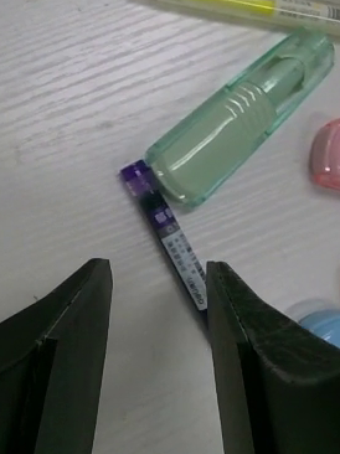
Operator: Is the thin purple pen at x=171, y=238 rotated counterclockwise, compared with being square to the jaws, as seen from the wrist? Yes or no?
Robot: Yes
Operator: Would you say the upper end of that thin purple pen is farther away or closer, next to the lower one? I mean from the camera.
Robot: Closer
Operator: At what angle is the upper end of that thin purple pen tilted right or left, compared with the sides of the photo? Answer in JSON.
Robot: {"direction": "left", "degrees": 28}
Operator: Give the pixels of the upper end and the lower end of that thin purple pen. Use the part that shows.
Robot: x=131, y=164 and x=211, y=313
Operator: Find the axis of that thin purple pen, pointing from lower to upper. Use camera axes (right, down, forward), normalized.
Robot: x=-0.47, y=-0.87, z=-0.15
